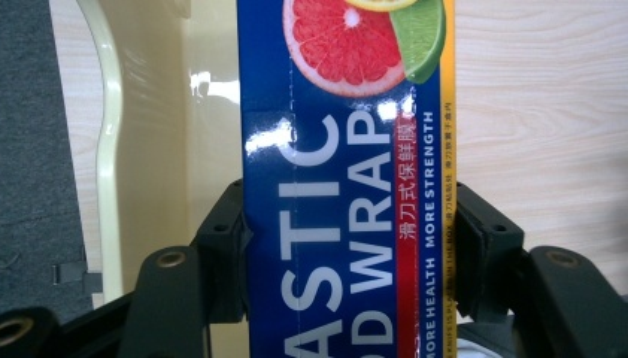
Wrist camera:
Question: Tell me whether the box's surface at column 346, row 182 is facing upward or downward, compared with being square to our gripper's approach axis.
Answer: up

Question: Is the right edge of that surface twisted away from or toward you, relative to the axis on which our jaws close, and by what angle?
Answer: 2° away

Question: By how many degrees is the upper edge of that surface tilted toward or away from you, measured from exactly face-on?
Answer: 2° toward

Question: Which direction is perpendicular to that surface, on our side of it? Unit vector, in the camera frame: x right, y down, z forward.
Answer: (0.03, 0.03, -1.00)

